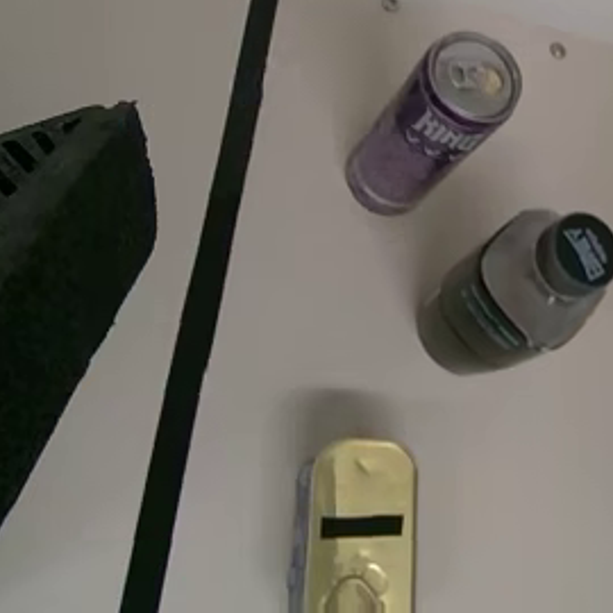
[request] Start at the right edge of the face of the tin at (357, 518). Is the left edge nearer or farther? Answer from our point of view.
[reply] Nearer.
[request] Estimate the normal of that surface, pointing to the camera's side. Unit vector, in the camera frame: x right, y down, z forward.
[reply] x=0.20, y=-0.20, z=-0.96
